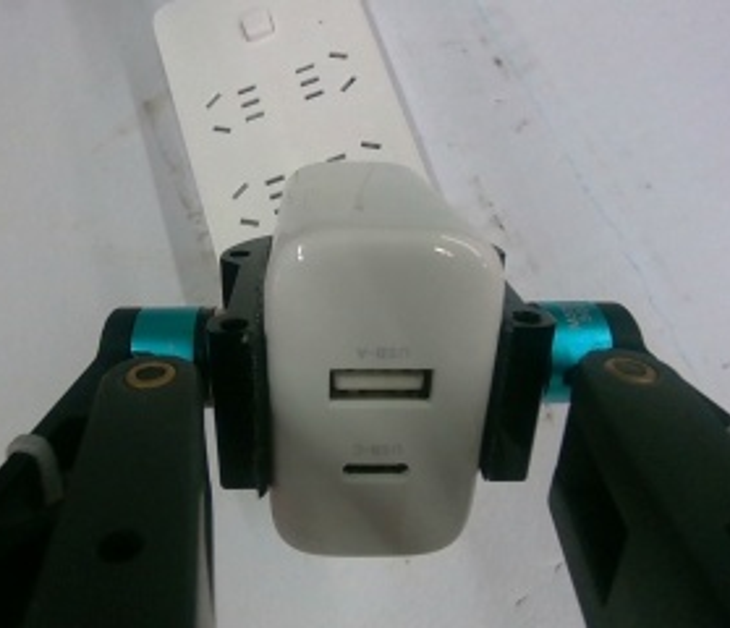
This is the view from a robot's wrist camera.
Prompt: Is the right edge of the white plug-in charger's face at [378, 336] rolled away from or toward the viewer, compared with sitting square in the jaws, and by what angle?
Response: Toward the viewer by 2°

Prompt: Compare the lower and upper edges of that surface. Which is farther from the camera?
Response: The lower edge

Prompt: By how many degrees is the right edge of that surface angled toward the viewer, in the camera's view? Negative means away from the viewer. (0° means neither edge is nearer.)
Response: -5

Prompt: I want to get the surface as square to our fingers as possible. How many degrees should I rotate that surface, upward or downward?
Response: Turn it upward by 5°

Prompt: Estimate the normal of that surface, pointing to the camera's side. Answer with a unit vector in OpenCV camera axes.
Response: x=0.06, y=0.39, z=-0.92

